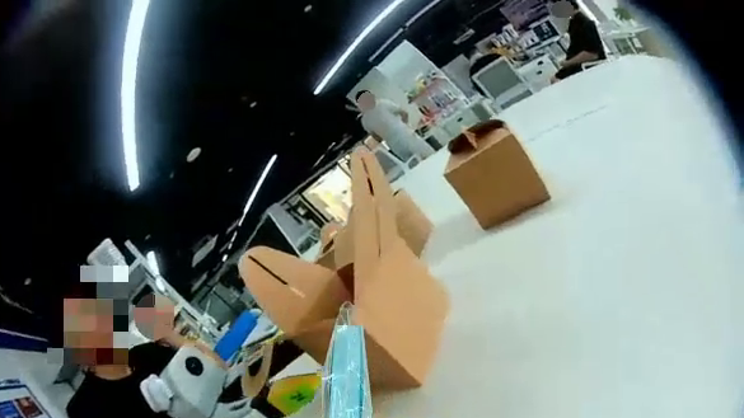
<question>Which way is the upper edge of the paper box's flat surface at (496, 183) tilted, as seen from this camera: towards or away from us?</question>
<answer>Towards us.</answer>
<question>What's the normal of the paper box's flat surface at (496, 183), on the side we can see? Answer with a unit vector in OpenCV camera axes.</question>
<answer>x=-0.34, y=0.46, z=-0.82</answer>
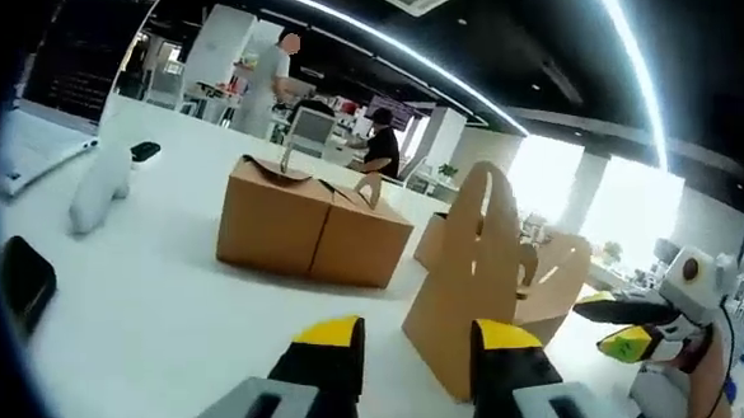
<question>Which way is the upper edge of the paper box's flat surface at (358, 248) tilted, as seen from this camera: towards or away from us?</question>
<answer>Towards us.</answer>
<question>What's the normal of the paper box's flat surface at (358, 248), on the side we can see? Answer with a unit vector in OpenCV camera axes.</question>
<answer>x=0.34, y=0.33, z=-0.88</answer>
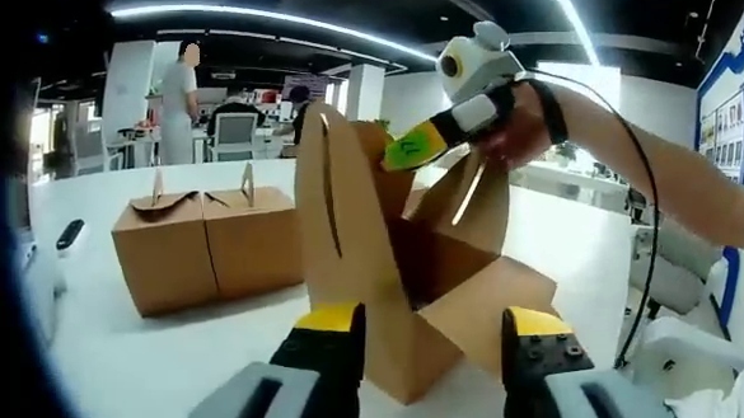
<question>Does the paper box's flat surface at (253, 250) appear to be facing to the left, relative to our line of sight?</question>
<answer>No.</answer>
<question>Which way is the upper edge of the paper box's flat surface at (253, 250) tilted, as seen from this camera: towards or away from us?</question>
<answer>Towards us.</answer>
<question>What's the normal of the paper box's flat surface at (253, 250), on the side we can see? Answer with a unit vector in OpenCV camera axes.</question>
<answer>x=0.59, y=0.27, z=-0.76</answer>
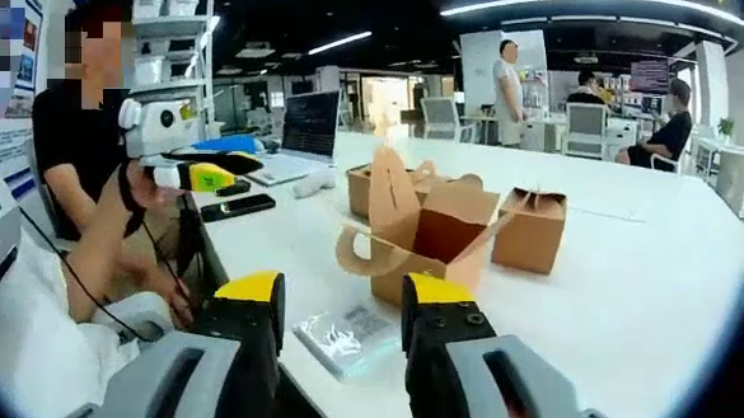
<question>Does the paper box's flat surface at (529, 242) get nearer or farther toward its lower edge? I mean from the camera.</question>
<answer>Farther.</answer>
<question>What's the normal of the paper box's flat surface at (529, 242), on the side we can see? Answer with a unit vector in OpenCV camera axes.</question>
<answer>x=-0.66, y=0.31, z=-0.69</answer>
